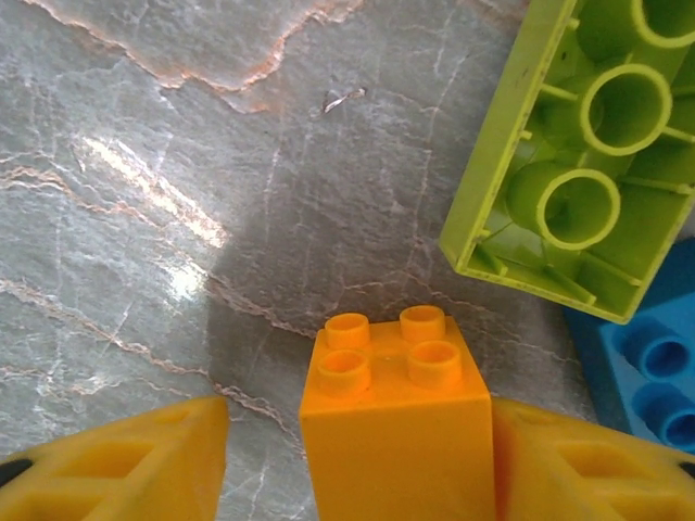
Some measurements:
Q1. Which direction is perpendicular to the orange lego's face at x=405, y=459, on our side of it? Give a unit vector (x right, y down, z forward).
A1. x=-0.03, y=0.28, z=-0.96

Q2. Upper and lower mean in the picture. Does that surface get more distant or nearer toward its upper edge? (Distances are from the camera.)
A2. Nearer

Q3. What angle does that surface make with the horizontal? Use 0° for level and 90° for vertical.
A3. 1°

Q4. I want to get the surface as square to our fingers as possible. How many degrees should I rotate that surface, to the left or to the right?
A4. Turn it right by 1°

